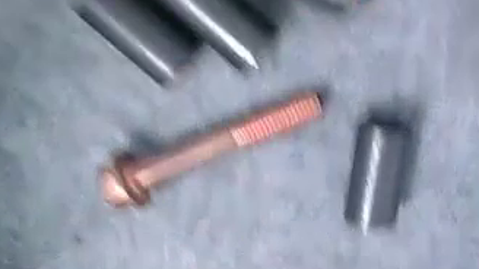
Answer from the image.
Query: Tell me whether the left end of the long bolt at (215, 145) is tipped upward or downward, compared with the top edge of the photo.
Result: down
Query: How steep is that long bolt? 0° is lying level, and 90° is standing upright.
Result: 7°
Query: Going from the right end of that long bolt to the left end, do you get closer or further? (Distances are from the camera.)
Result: further
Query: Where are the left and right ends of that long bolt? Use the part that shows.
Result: (101, 192) and (321, 100)
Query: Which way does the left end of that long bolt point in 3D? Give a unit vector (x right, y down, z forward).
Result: [-0.90, 0.40, 0.19]
